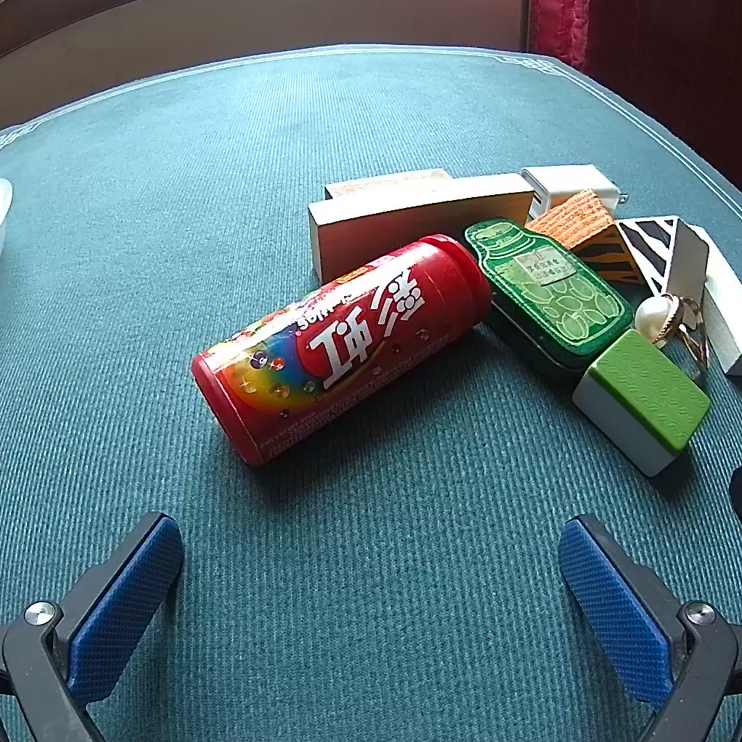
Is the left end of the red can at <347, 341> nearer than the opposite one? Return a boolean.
true
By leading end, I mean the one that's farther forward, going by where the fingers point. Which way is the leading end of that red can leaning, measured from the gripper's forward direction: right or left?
right
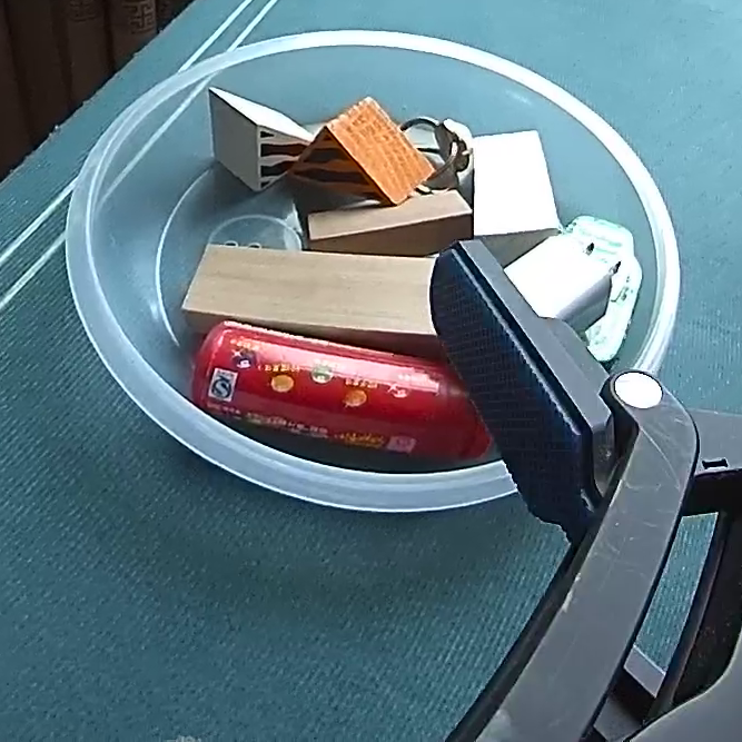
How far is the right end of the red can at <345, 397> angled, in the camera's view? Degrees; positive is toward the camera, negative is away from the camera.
-3
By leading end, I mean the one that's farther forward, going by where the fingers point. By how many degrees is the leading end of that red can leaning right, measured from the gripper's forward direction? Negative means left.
-68
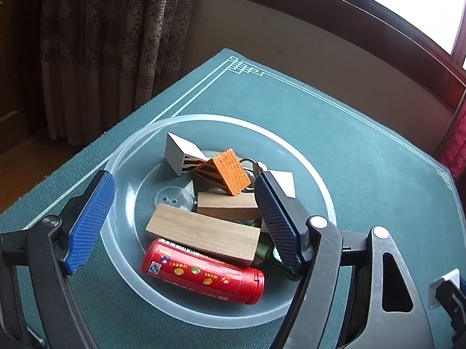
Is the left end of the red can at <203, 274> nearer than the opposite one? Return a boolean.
true
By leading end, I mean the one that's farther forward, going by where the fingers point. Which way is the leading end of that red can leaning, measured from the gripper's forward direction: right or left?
left
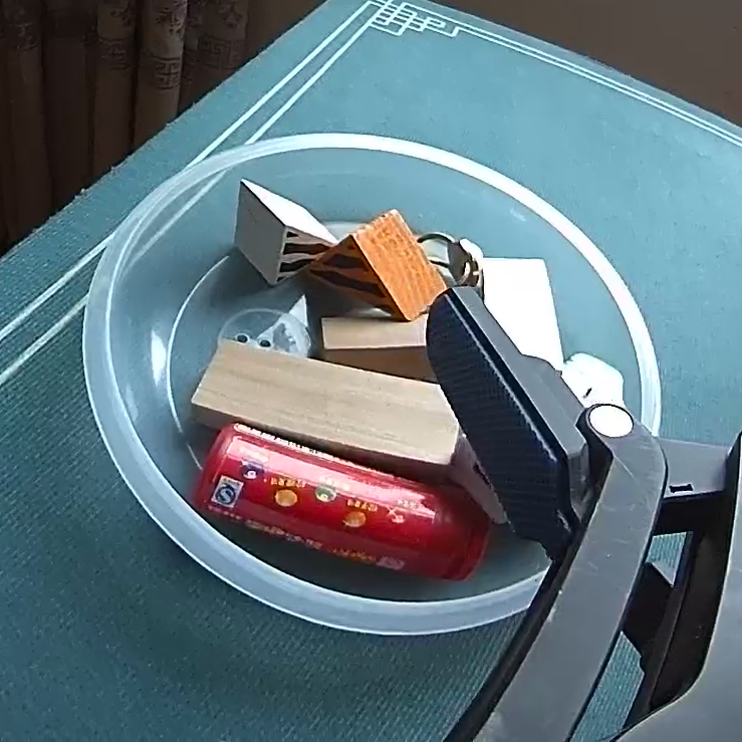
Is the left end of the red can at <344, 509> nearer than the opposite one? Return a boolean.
true
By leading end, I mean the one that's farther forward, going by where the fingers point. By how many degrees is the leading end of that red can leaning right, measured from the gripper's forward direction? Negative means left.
-67
